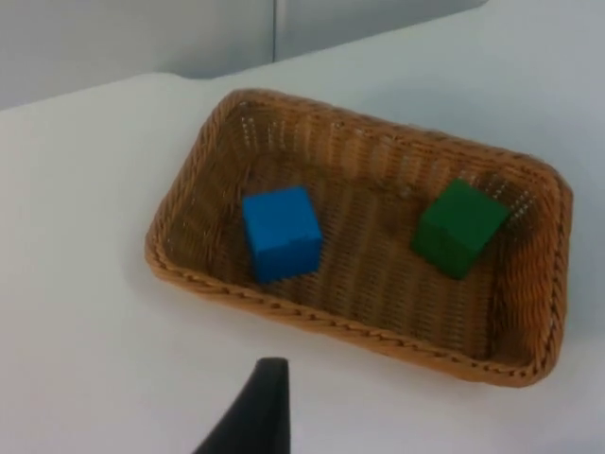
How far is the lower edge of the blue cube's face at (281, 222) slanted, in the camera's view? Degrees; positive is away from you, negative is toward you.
-33
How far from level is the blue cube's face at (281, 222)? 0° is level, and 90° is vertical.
0°
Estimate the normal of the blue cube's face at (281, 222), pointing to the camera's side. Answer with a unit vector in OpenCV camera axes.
[0.06, -0.54, -0.84]
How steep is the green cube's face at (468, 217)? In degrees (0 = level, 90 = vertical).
3°
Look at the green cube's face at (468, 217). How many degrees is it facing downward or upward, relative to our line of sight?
33° upward
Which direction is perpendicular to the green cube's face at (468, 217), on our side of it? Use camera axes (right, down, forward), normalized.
[0.01, -0.51, -0.86]
